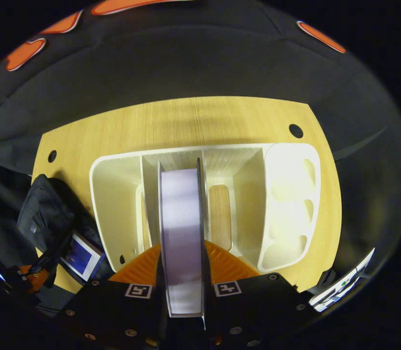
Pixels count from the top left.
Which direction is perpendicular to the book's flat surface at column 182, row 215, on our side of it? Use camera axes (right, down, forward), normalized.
x=0.12, y=-0.25, z=-0.96

